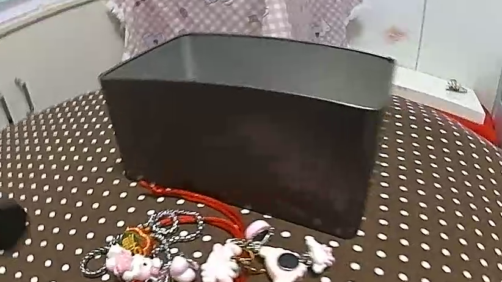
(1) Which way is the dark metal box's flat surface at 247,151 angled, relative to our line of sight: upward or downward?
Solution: Down.
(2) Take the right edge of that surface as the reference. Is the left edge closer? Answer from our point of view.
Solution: No.
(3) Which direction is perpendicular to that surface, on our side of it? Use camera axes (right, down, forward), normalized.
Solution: x=-0.39, y=0.46, z=-0.80
